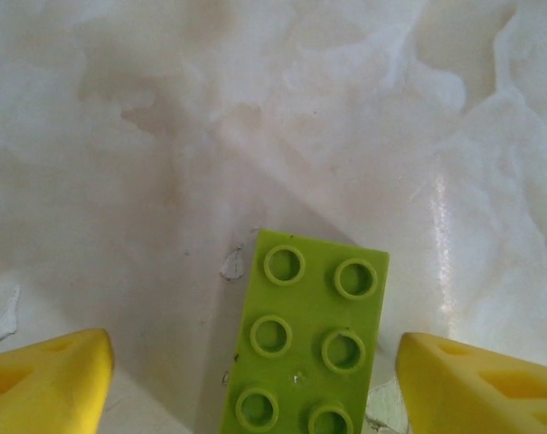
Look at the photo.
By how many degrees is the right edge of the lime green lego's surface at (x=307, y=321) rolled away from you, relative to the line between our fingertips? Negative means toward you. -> -7
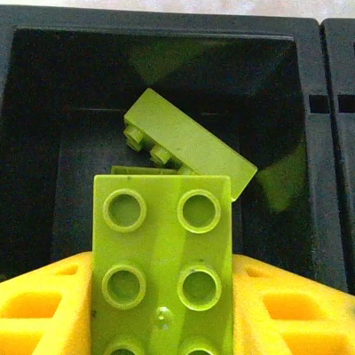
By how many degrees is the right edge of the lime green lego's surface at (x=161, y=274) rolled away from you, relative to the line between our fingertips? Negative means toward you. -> 1
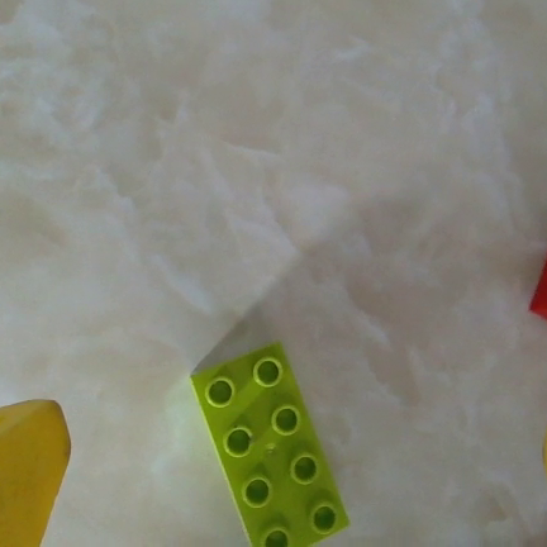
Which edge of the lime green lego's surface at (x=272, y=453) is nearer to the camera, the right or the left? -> left
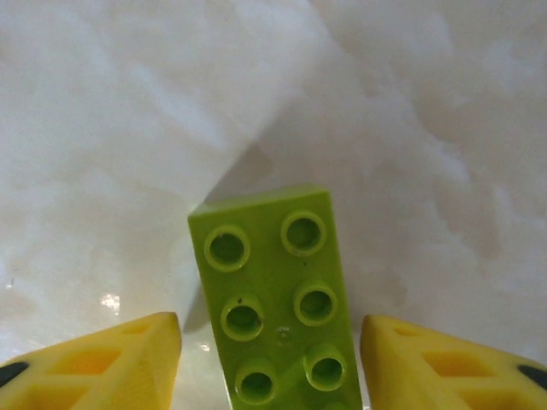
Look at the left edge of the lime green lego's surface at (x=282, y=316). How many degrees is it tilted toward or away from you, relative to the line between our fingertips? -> 2 degrees toward
